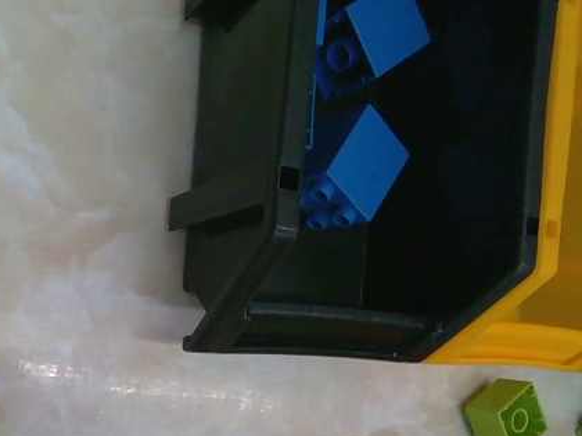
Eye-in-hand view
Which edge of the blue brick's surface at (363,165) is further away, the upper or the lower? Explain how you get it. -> Normal (right, down, forward): x=0.63, y=-0.15, z=-0.76
Result: Upper.
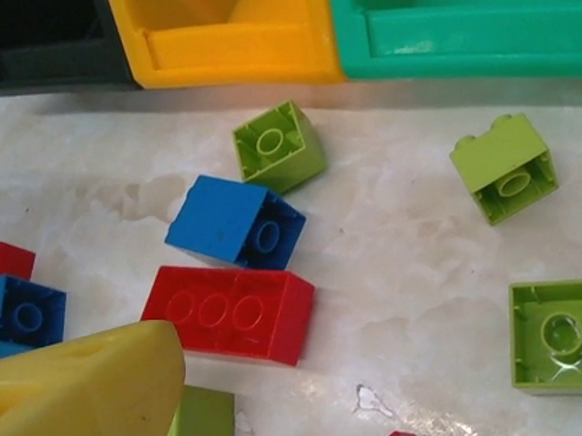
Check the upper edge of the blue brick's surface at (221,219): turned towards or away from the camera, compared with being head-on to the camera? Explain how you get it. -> Normal (right, down, forward): x=-0.51, y=-0.38, z=-0.77
Result: Away.
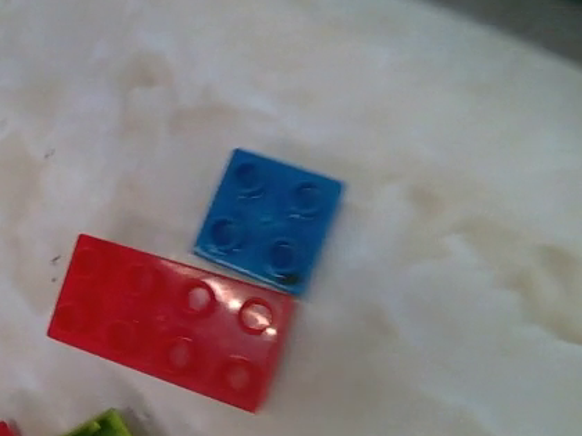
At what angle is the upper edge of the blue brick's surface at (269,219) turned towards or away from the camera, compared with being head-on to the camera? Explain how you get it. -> Normal (right, down, forward): x=-0.05, y=-0.25, z=-0.97
Result: 15 degrees away.
